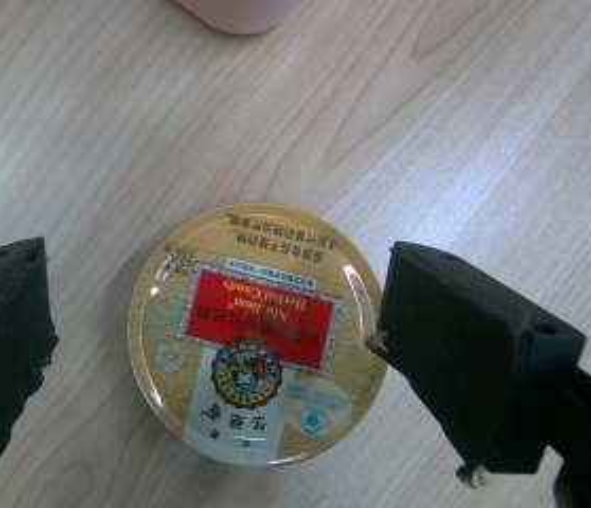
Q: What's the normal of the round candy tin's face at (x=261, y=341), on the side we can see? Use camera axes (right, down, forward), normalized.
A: x=0.22, y=-0.12, z=-0.97
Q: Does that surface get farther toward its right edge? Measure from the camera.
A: Yes.
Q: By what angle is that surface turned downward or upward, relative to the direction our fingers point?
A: Up by 25 deg.
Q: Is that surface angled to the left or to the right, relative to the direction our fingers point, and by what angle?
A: Left by 2 deg.
